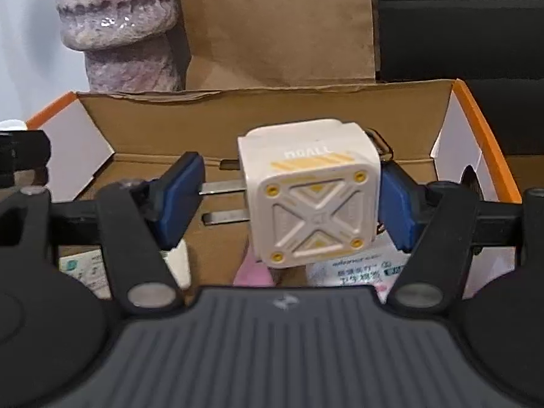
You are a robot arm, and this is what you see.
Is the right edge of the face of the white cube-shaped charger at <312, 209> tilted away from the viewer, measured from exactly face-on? yes
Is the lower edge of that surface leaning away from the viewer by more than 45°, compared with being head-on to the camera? no
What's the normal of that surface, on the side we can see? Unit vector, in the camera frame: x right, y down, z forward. [0.08, 0.50, -0.87]
